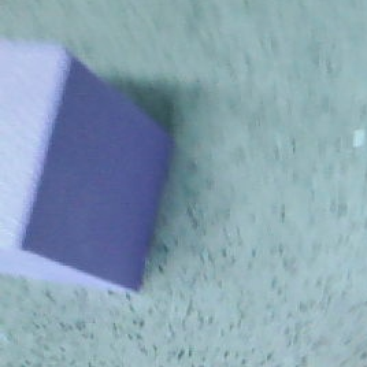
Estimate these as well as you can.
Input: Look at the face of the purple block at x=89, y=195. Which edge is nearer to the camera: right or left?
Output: Left.
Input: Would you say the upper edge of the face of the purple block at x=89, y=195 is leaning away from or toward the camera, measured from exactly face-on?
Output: Toward.
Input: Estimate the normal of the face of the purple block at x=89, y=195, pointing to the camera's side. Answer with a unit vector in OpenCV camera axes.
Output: x=0.87, y=0.10, z=-0.49
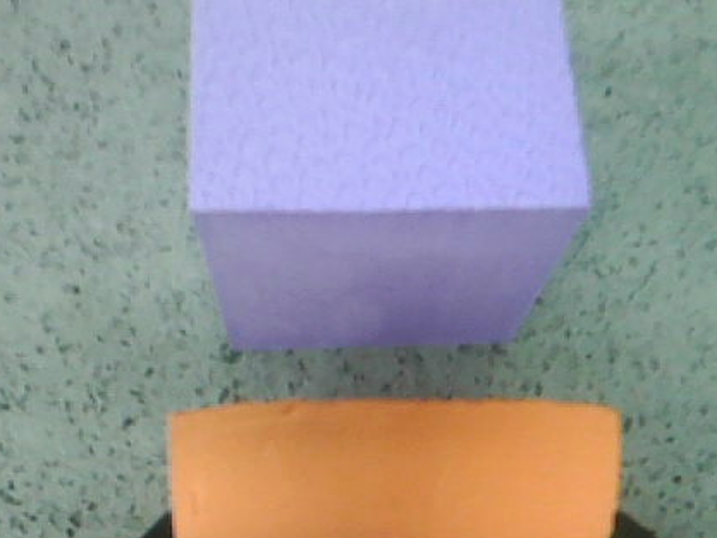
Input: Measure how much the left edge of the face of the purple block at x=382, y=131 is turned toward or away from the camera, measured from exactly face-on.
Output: 4 degrees toward.
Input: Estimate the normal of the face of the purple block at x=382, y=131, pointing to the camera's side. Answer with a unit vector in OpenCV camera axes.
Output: x=0.03, y=-0.46, z=-0.89
